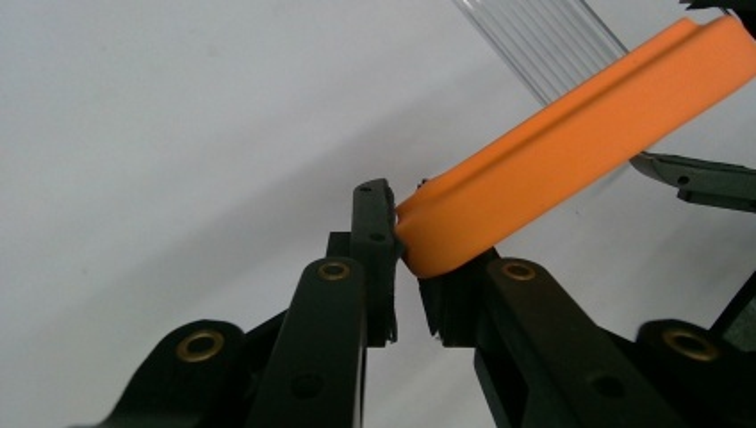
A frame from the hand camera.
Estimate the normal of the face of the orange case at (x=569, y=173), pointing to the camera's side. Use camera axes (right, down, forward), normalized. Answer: (-0.12, 0.08, -0.99)
